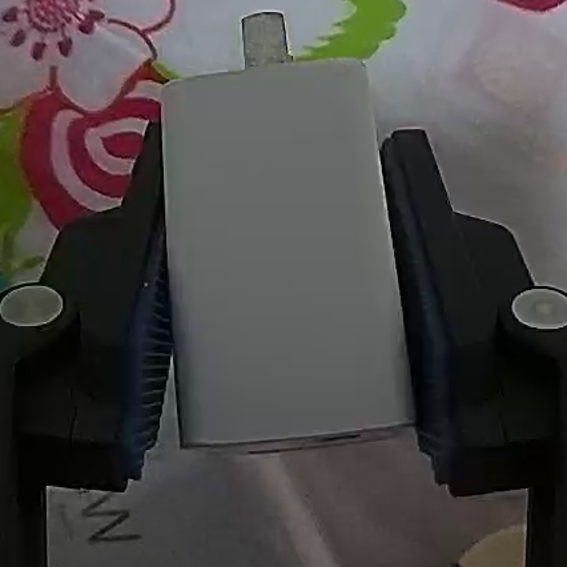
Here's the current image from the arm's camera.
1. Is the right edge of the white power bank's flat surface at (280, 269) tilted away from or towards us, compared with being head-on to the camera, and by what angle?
Towards by 8 deg
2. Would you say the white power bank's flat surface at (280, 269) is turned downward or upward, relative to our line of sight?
Up
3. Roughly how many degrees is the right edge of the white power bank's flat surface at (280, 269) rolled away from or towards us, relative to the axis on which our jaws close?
Towards by 8 deg
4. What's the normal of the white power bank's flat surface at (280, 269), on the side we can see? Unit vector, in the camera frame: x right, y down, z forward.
(-0.13, -0.16, -0.98)
